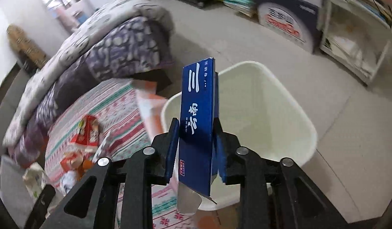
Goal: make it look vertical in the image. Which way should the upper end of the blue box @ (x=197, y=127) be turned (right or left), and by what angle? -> Turn it 3 deg left
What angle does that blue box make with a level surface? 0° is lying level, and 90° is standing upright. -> 23 deg
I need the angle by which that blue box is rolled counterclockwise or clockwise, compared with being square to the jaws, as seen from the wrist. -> 3 deg clockwise
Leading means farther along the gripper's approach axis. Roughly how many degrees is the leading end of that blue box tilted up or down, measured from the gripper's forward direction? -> 63 deg up
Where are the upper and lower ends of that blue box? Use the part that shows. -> (x=201, y=57) and (x=193, y=195)
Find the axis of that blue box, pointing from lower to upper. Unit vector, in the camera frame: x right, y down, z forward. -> [0.06, -1.00, 0.02]
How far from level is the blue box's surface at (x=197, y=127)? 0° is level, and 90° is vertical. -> 30 deg
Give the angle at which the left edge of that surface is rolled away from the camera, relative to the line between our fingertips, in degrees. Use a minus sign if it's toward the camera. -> 44
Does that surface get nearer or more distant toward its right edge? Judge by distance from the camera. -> Nearer
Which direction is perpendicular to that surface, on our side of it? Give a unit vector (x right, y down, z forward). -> [-0.69, -0.05, -0.72]
